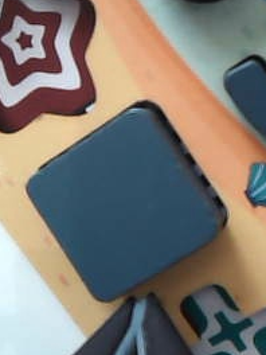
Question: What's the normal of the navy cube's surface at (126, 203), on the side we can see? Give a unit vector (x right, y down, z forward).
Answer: x=-0.15, y=0.17, z=-0.97

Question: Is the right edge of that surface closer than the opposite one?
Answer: Yes

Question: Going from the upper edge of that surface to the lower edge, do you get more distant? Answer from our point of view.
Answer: Yes

